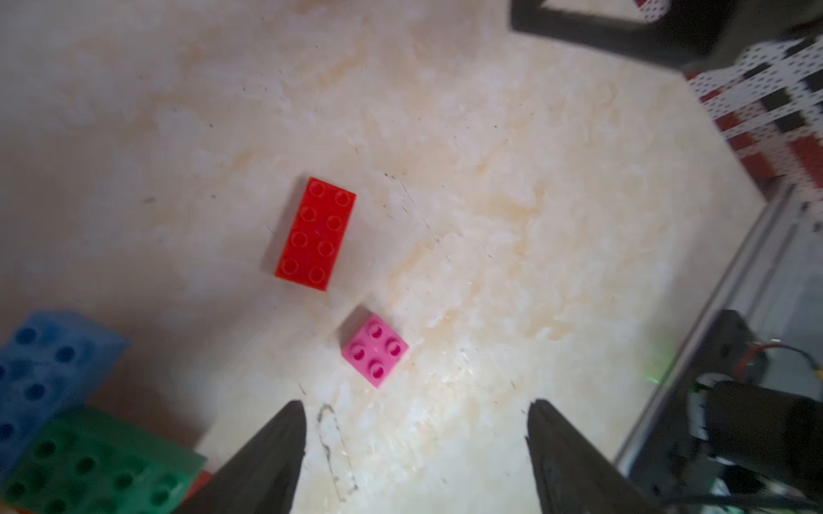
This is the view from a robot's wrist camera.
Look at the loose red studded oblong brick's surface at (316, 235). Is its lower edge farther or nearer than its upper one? Nearer
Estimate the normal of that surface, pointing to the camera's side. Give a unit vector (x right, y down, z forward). x=0.20, y=-0.15, z=-0.97
